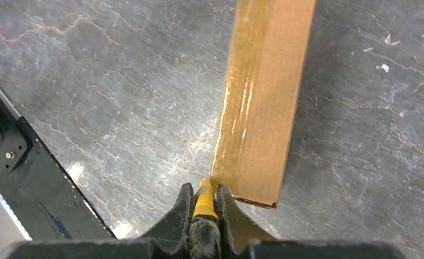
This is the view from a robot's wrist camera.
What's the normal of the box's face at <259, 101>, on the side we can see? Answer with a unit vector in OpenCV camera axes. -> x=-0.17, y=-0.10, z=-0.98
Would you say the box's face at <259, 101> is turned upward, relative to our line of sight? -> yes
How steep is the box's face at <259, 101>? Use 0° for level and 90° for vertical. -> 8°
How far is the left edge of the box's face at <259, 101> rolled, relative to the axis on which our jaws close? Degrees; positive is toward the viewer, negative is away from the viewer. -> -11
